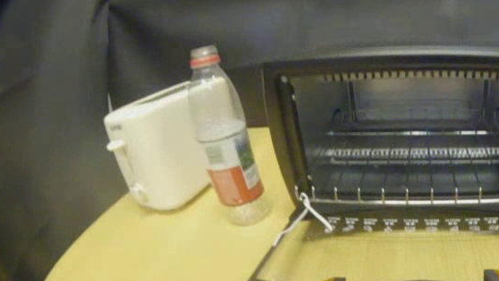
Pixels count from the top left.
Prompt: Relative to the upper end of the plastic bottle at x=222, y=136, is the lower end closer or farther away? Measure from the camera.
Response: Farther away

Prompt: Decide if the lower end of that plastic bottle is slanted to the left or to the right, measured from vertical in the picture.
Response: To the right

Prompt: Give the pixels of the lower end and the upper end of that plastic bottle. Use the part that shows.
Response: x=255, y=223 and x=203, y=46

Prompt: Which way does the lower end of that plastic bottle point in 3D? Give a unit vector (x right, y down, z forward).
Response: [0.25, 0.93, 0.28]

